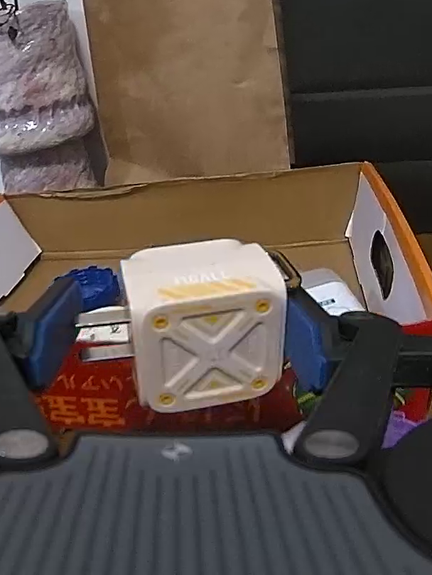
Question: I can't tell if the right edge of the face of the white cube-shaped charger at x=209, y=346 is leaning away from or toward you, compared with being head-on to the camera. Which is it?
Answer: away

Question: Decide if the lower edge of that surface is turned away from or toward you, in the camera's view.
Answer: away

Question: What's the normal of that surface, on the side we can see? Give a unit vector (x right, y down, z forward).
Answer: x=0.17, y=0.44, z=-0.88

